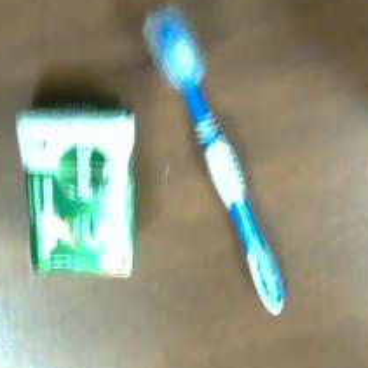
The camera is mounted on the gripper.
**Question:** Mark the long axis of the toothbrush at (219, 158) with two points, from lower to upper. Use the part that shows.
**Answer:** (281, 313) and (159, 9)

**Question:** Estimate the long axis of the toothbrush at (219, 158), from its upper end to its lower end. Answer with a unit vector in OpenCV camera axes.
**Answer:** [0.36, 0.84, 0.41]

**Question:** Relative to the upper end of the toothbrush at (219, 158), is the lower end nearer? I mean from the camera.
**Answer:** no

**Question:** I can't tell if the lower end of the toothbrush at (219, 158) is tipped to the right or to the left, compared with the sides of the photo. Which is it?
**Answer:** to the right

